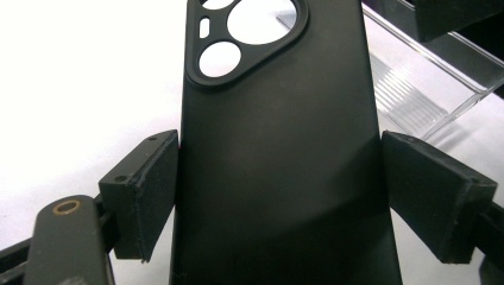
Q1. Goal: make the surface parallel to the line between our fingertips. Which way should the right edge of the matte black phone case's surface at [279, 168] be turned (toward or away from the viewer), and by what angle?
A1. turn it 7° away from the viewer

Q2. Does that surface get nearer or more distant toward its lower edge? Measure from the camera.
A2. nearer

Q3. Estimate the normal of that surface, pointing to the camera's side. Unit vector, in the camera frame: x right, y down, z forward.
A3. [-0.12, -0.25, -0.96]

